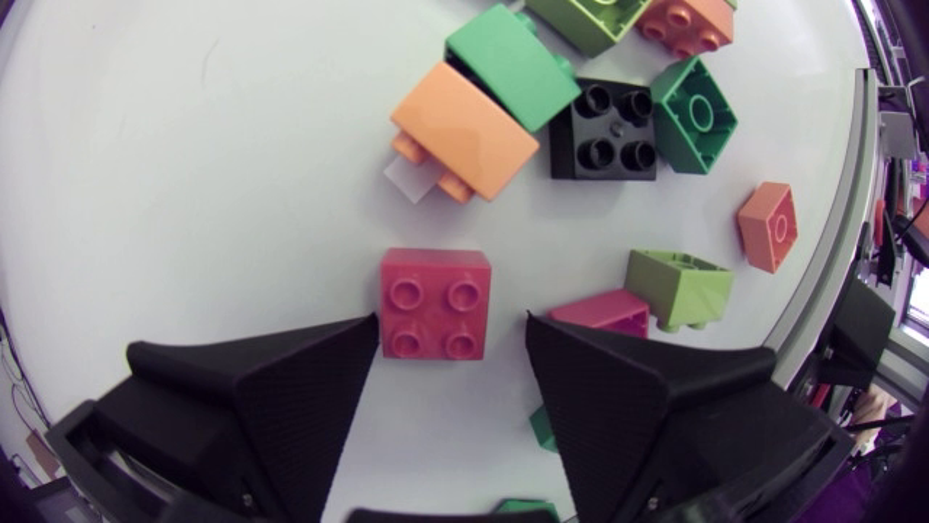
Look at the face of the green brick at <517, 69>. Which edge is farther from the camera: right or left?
the right edge
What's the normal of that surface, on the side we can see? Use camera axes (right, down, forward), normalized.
(0.09, 0.25, -0.96)
